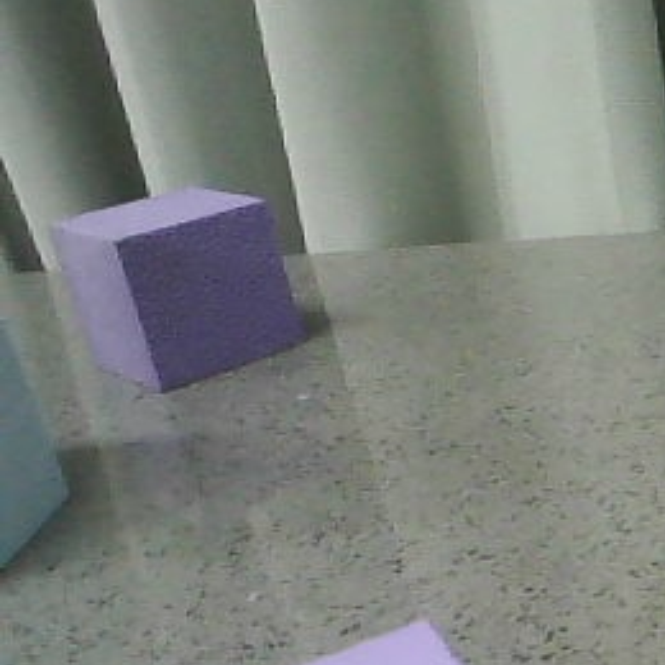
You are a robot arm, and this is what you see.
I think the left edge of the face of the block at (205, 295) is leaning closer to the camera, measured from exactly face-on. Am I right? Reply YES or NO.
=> YES
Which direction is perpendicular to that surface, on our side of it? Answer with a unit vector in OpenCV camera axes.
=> x=0.52, y=0.14, z=-0.84
